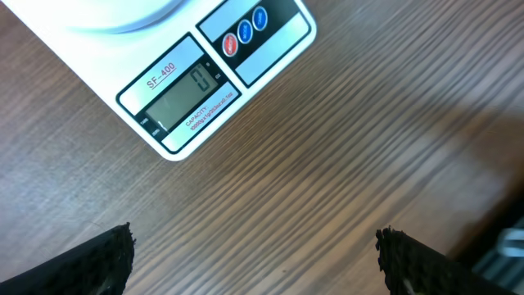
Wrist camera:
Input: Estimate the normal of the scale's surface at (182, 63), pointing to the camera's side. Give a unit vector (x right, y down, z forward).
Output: [0.25, 0.19, -0.95]
